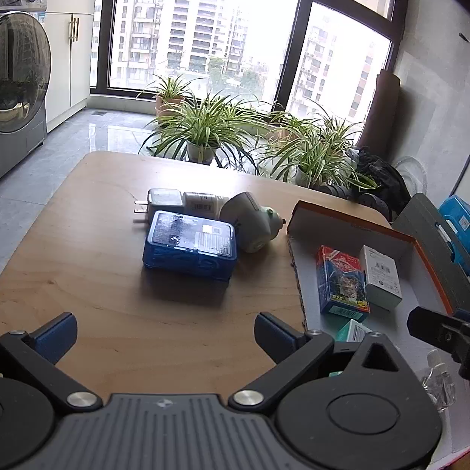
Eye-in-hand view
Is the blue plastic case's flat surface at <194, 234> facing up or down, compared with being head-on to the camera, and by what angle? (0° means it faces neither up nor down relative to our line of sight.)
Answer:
48° up
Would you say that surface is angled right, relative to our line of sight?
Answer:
yes
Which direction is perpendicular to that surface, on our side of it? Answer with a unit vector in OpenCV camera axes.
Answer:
x=0.28, y=-0.73, z=-0.62
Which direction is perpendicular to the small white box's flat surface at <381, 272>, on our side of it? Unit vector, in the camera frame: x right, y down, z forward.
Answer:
x=0.25, y=-0.75, z=-0.62
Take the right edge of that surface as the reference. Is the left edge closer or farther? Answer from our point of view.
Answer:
closer
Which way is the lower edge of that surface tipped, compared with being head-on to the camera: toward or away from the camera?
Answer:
toward
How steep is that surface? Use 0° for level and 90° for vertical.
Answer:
2°
